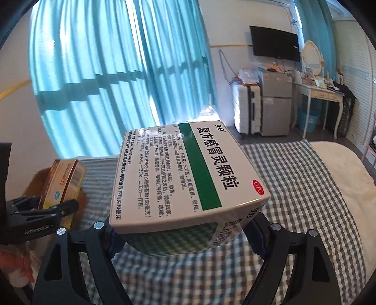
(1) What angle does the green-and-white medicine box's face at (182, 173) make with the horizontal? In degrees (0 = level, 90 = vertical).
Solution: 12 degrees
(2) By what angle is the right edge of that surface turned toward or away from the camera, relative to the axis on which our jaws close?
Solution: 1 degree toward the camera
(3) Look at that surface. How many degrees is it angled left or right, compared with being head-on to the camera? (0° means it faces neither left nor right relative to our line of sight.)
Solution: 3 degrees left
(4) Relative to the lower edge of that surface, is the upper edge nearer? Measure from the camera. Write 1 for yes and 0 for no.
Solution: 0
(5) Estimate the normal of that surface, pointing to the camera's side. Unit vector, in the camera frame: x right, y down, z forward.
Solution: [-0.02, -0.71, -0.70]
